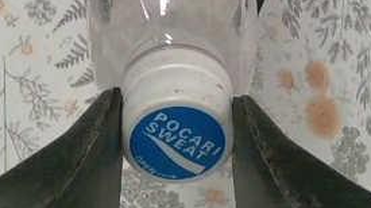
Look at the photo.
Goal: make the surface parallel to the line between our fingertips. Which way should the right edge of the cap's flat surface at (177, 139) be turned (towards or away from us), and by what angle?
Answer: Turn it towards us by 3°
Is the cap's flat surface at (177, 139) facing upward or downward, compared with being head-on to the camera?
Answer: Downward
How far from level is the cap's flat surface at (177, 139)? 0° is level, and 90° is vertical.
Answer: 46°
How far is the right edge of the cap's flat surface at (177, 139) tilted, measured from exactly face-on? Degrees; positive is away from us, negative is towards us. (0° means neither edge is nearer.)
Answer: 2
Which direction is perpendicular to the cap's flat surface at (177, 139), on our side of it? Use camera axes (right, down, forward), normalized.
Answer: [0.04, 0.53, -0.84]
